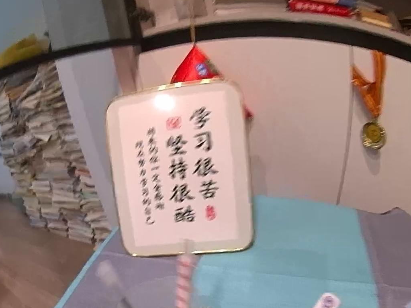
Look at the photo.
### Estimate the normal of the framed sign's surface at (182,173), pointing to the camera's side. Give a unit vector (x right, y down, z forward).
(-0.06, -0.07, -1.00)

